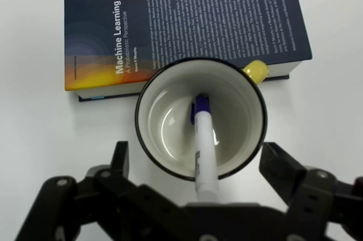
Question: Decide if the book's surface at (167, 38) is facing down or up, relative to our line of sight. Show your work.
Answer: Normal (right, down, forward): (-0.01, -0.21, -0.98)
Result: up

